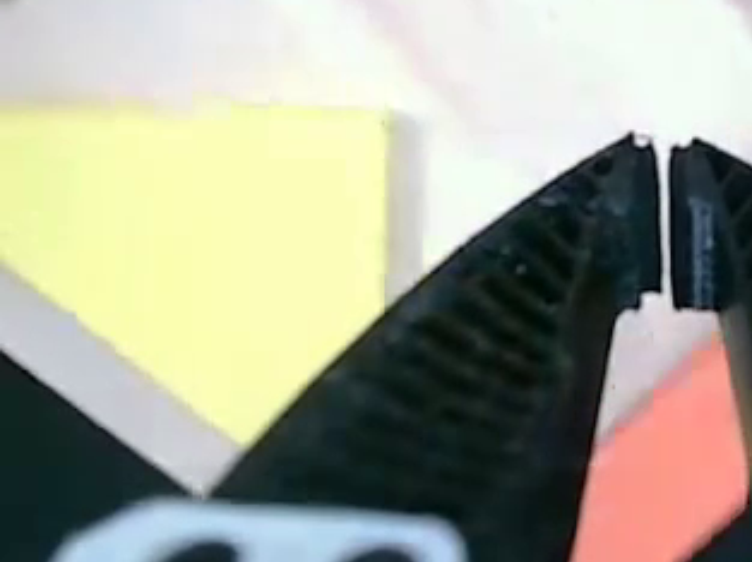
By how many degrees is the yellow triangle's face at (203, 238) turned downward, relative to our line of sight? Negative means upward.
19
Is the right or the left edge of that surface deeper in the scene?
left
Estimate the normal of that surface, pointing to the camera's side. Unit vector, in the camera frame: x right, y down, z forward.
x=-0.09, y=0.35, z=-0.93
